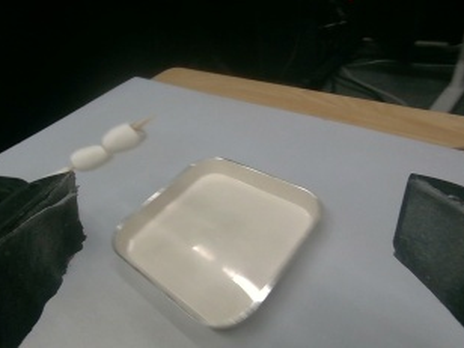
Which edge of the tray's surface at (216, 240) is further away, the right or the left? left
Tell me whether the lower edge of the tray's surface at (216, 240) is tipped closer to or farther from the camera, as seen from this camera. closer
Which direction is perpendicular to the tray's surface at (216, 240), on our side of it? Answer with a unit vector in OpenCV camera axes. (-0.15, -0.75, -0.64)
